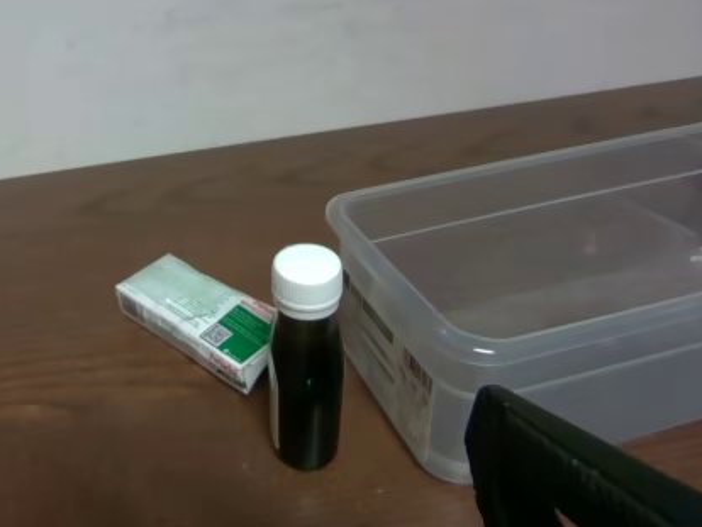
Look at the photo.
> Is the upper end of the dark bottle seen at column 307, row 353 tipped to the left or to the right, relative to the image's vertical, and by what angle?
2 degrees right.
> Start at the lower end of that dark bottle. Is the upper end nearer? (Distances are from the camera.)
Yep.
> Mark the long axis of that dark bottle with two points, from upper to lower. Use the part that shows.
column 310, row 244 and column 304, row 470
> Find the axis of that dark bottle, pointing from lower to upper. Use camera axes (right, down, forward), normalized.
x=0.06, y=-0.88, z=-0.47
